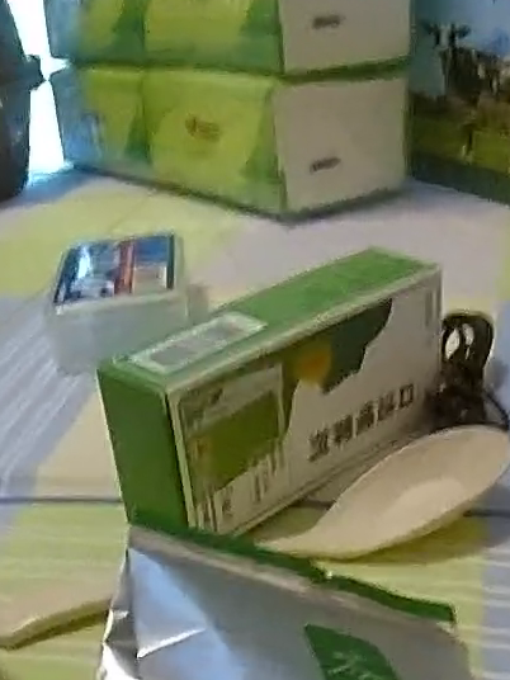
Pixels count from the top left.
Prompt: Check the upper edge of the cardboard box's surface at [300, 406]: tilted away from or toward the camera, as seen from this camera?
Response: toward

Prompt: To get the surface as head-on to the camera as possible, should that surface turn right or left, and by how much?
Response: turn it left by 47°

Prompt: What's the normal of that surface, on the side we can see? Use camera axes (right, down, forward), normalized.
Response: [0.68, 0.17, -0.71]

